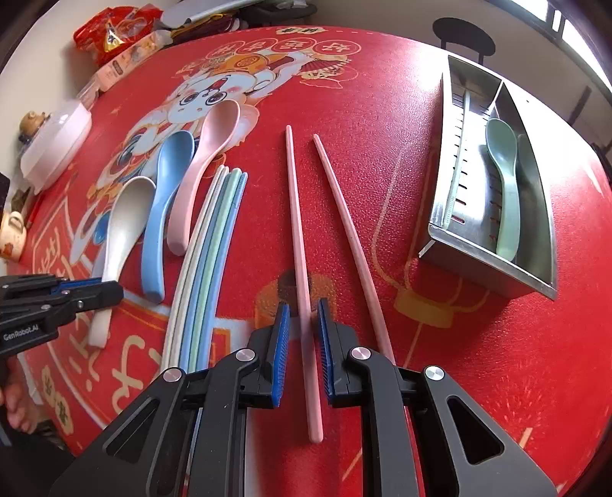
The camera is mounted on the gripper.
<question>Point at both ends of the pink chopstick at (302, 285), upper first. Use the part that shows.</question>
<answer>(287, 125) and (317, 443)</answer>
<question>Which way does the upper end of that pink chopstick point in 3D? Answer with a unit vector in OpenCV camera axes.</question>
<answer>(-0.10, -0.92, 0.38)</answer>
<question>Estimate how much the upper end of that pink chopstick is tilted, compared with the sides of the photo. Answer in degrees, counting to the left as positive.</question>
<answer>5</answer>
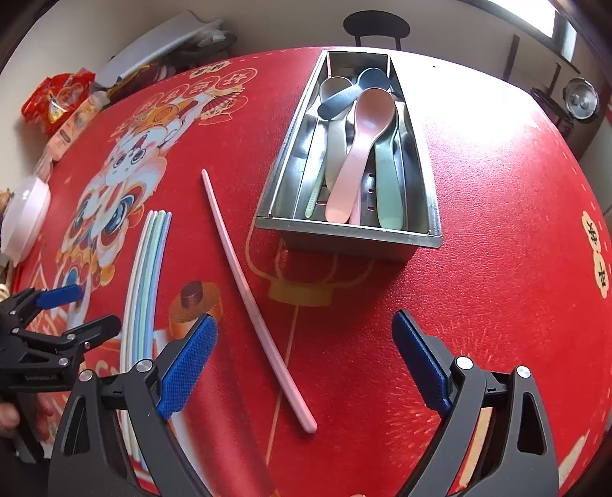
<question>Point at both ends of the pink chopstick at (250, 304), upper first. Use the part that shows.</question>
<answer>(203, 169) and (313, 432)</answer>
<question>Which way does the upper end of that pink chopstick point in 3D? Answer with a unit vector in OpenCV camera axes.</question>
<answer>(-0.45, -0.78, 0.44)</answer>
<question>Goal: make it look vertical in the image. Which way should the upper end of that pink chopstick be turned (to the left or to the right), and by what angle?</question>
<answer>Turn it 23 degrees right.</answer>
